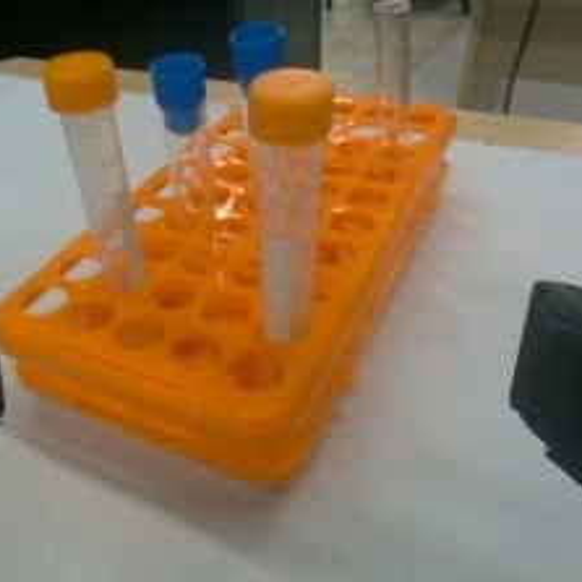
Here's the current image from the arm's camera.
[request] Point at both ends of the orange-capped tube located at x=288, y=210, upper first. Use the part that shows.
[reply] x=290, y=68 and x=286, y=340
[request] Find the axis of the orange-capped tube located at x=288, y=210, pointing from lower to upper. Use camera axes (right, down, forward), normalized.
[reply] [0.01, -0.75, -0.67]
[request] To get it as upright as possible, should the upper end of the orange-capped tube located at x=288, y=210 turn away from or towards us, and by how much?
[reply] turn it away from us by 3°
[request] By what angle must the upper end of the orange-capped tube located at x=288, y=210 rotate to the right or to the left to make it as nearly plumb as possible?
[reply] turn it left by 1°
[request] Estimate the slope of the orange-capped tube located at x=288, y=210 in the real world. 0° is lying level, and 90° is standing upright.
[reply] 87°
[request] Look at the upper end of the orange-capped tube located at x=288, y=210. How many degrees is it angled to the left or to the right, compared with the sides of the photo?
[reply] right by 1°
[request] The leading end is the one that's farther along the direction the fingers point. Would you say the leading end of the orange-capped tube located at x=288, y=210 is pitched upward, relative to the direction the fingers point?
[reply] no
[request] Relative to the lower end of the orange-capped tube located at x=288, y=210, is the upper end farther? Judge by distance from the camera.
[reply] no
